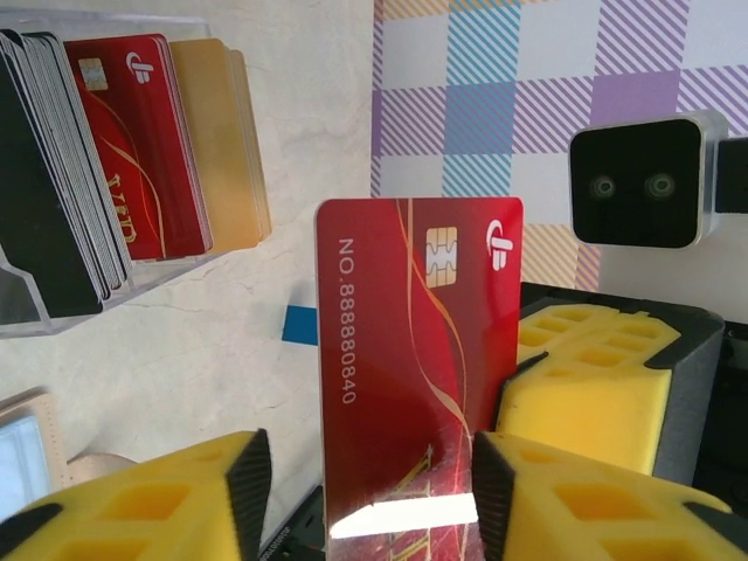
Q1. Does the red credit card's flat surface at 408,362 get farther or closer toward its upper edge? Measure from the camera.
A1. closer

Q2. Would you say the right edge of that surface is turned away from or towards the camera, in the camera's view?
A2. away

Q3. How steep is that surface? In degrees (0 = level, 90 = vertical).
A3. 37 deg

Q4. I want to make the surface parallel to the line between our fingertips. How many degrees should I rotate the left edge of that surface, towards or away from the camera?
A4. turn it 33 deg away from the camera

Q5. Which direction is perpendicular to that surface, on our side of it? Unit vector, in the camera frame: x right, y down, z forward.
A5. x=0.55, y=0.16, z=-0.82

